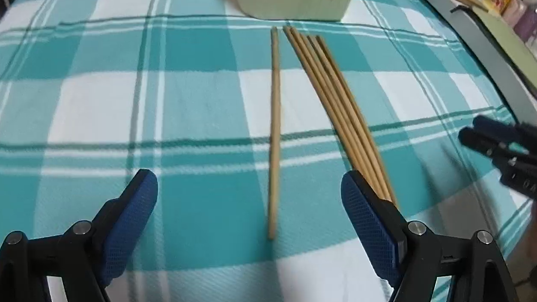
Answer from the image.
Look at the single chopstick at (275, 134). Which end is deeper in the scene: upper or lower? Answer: the upper end
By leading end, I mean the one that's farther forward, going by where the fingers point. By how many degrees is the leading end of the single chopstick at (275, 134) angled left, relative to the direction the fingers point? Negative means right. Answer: -5
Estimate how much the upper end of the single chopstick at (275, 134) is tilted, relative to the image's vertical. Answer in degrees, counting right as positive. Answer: 1
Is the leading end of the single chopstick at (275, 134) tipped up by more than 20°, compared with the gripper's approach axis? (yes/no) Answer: yes
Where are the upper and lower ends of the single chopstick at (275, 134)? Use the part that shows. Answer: (275, 27) and (271, 240)
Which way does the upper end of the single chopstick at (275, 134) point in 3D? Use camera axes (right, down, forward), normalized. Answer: x=0.03, y=-0.88, z=0.47
